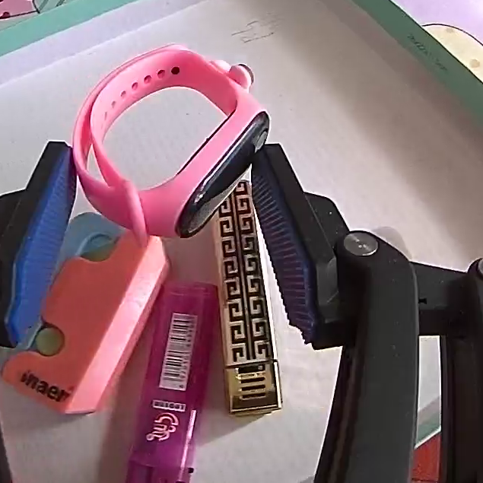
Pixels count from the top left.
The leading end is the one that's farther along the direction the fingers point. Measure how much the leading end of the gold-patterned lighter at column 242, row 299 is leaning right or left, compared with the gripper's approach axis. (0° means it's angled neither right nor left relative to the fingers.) left by 2 deg
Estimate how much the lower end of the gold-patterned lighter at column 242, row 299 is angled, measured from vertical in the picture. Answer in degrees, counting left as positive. -7
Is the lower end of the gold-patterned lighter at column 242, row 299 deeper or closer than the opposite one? closer
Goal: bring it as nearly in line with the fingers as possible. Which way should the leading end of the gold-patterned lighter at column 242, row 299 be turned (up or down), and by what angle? turn it down by 28 deg
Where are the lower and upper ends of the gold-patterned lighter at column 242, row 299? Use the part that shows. column 254, row 414 and column 227, row 182
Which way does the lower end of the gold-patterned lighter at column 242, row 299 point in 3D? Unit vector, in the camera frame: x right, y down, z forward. (0.13, 0.93, -0.35)
